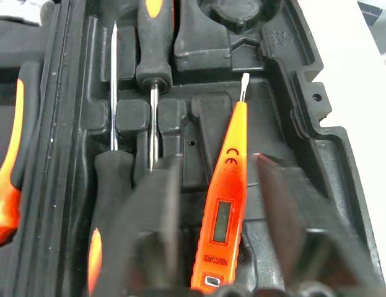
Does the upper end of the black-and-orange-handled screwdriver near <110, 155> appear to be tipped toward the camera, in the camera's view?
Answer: No
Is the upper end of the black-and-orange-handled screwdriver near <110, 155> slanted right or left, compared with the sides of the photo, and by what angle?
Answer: 3° right
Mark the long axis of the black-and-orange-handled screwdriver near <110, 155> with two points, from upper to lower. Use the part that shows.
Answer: <119, 24> and <102, 293>
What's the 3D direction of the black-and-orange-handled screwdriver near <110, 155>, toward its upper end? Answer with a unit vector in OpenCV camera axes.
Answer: x=-0.08, y=-0.91, z=0.40
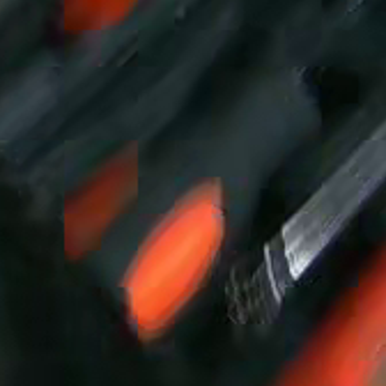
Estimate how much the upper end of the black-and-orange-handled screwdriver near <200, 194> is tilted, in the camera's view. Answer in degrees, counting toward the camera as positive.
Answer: -42
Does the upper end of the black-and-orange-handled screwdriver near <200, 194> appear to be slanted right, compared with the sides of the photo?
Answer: Yes
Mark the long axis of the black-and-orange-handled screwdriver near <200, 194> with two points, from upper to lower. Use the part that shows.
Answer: <291, 66> and <112, 315>
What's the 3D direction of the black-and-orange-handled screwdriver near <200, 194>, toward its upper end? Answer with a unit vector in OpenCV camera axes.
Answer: x=0.43, y=-0.63, z=0.65
